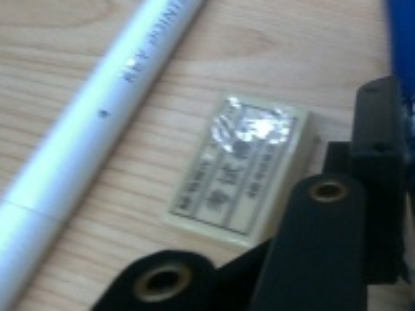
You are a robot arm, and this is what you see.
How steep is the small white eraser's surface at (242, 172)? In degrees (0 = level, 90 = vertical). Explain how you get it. Normal (right, down, forward): [-0.33, -0.38, -0.87]
Up: [-0.33, -0.39, -0.86]
Result: 1 degree
